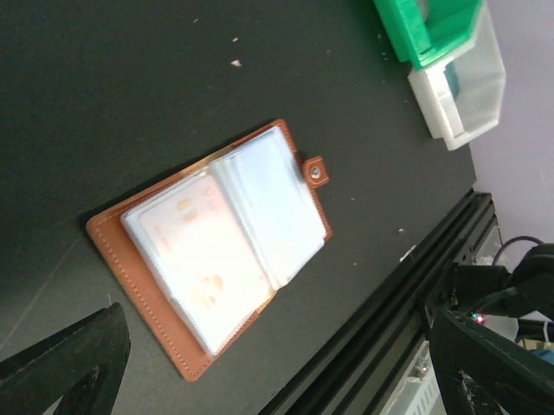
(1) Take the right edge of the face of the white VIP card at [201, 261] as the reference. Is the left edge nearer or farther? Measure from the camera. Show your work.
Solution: Normal (right, down, forward): (0.71, -0.12, -0.70)
Result: Nearer.
